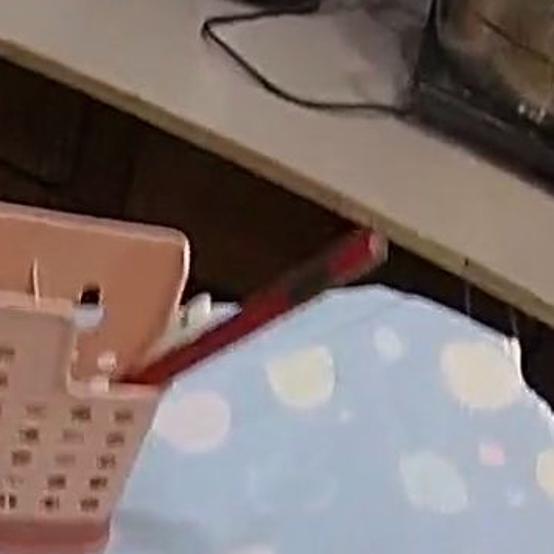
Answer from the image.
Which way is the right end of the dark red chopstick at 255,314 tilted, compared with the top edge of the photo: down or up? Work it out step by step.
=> Ends: right 384,236; left 123,388
Result: Up
